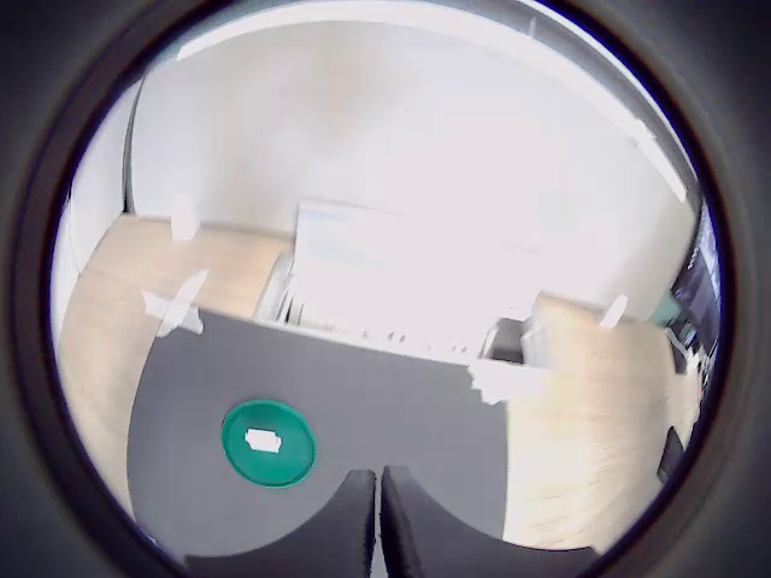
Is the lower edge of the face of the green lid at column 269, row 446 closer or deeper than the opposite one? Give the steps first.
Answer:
Normal (right, down, forward): [0.20, -0.67, -0.72]
Result: closer
